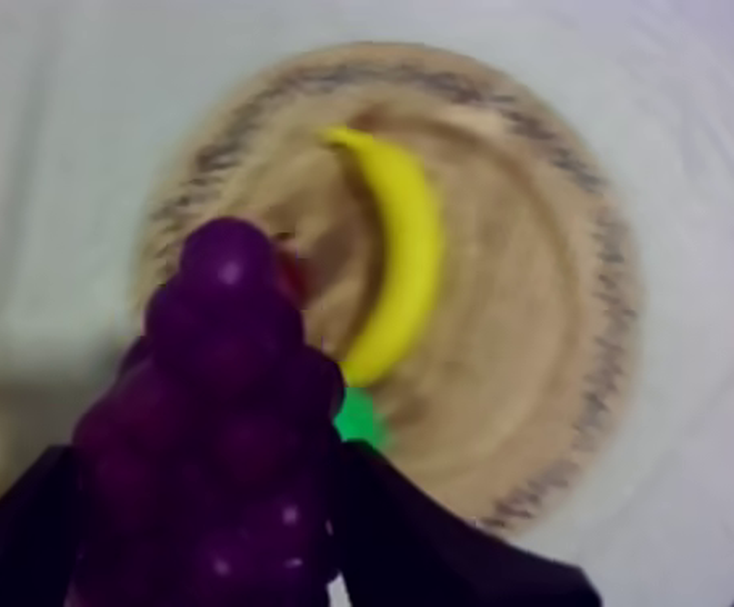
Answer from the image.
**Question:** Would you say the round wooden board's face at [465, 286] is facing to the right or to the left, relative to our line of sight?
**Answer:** to the right

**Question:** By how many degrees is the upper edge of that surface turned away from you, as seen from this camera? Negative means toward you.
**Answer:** 6

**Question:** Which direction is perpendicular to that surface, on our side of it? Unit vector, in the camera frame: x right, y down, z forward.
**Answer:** x=0.13, y=-0.08, z=-0.99

